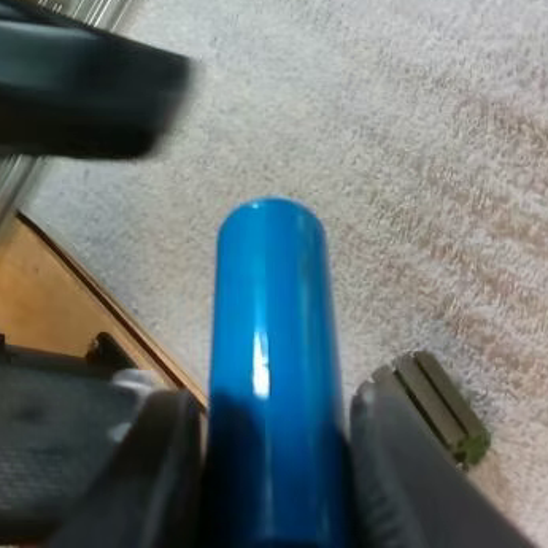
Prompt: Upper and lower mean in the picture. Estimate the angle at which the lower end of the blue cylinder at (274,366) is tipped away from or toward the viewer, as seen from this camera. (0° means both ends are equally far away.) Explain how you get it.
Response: Ends: lower (280,547); upper (269,199)
Axis, upper to lower (right, down, forward): (0.02, 0.65, -0.76)
Result: 46 deg toward

